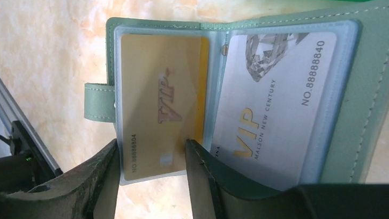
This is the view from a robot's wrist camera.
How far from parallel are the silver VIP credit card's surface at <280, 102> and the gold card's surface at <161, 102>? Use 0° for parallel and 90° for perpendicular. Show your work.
Normal (right, down, forward): x=-0.79, y=-0.02, z=-0.61
Other normal: x=0.51, y=0.22, z=-0.83
Result: 84°

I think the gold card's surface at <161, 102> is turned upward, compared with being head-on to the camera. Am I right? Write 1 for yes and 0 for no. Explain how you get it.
Normal (right, down, forward): x=0.51, y=0.22, z=-0.83
Result: 0

